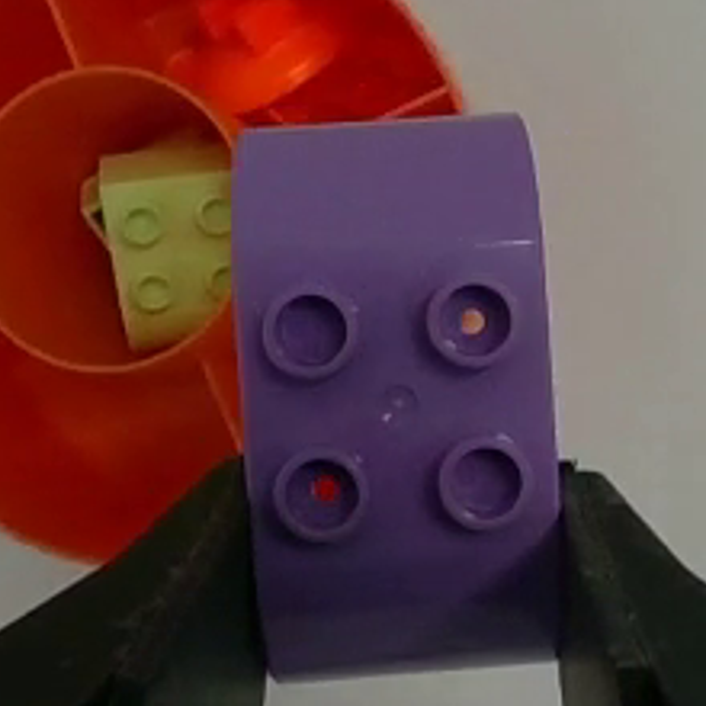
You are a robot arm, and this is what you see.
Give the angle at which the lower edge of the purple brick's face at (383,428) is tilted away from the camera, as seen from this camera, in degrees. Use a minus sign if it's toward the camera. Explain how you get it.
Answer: Normal (right, down, forward): (-0.11, 0.05, -0.99)
Result: 6
